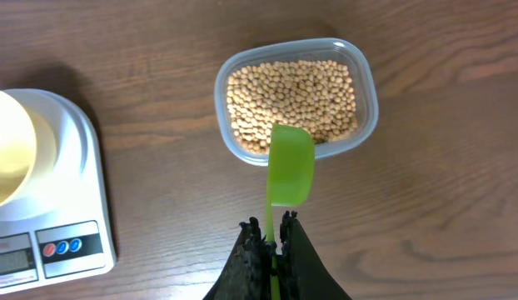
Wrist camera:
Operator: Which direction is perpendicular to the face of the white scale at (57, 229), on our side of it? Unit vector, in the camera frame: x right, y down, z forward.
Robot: (0.05, 0.03, -1.00)
